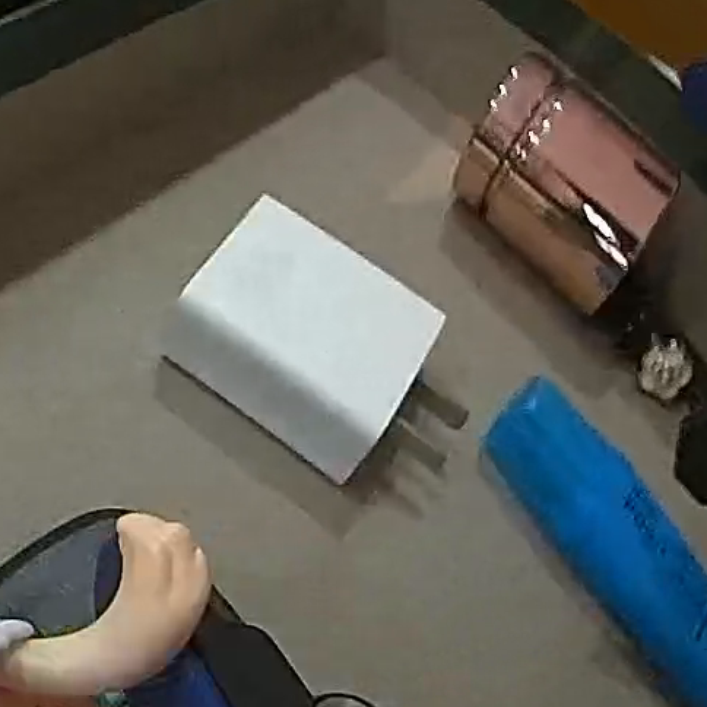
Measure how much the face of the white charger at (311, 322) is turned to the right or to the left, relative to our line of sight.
23 degrees to the right.

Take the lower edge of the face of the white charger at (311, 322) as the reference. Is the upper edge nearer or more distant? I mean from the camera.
More distant.

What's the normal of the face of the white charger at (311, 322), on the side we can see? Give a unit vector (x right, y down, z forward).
(0.37, -0.52, -0.77)

